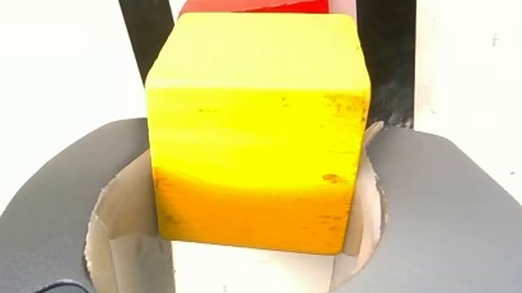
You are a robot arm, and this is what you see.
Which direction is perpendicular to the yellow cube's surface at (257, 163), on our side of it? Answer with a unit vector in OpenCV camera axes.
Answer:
x=-0.06, y=0.46, z=-0.88
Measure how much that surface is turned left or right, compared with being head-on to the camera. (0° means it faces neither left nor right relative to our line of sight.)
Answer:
left by 4°
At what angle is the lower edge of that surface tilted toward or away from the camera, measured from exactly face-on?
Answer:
away by 30°
